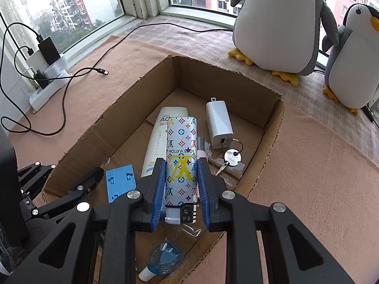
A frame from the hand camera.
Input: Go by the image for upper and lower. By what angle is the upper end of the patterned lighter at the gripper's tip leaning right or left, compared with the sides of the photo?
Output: right by 2°
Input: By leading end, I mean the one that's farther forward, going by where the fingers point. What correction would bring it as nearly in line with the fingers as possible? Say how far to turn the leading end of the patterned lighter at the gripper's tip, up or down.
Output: turn it down by 53°
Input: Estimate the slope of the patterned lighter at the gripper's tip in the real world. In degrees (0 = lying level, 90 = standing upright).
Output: 11°
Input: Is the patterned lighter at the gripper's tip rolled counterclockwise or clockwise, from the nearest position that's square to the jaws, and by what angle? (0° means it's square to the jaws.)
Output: clockwise by 2°
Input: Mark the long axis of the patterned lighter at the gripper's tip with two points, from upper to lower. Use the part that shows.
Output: (183, 116) and (180, 224)
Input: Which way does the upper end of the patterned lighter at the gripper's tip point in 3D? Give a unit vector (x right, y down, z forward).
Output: x=0.01, y=-0.97, z=0.26
